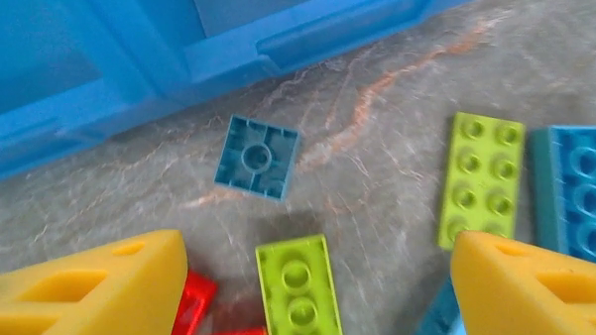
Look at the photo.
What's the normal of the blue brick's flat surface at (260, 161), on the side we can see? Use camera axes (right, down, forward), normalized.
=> (-0.09, -0.04, -1.00)
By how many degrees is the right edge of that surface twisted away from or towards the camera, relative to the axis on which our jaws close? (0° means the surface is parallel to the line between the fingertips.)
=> 1 deg towards the camera
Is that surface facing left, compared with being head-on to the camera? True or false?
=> True
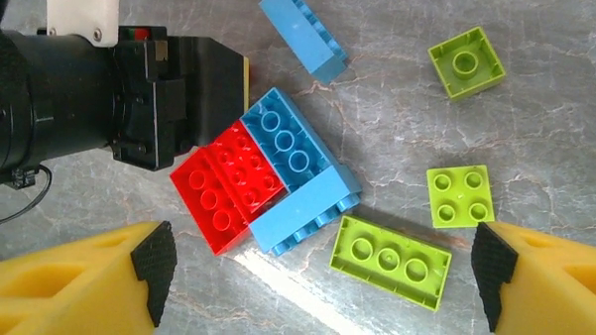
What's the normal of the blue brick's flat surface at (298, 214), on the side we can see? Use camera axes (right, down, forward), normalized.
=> (-0.37, 0.00, -0.93)
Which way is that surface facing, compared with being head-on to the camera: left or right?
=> Left
